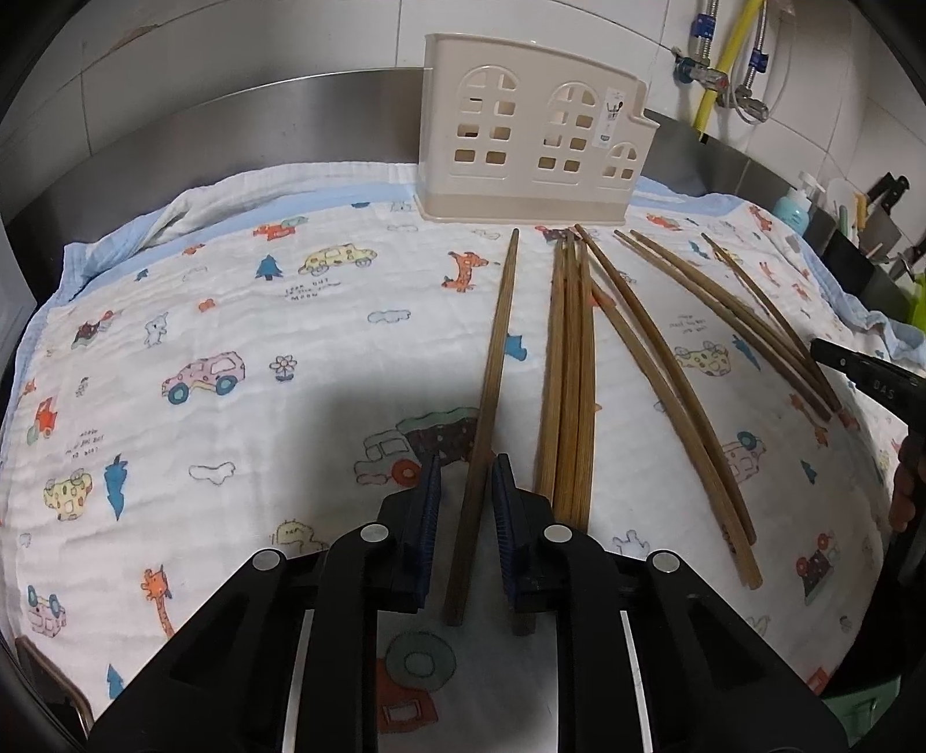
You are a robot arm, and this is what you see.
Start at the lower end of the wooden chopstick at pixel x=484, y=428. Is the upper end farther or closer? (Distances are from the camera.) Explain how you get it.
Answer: Ends: upper x=514, y=228; lower x=450, y=625
Axis, lower to upper (right, down, forward): (0.17, -0.76, 0.62)
Result: farther
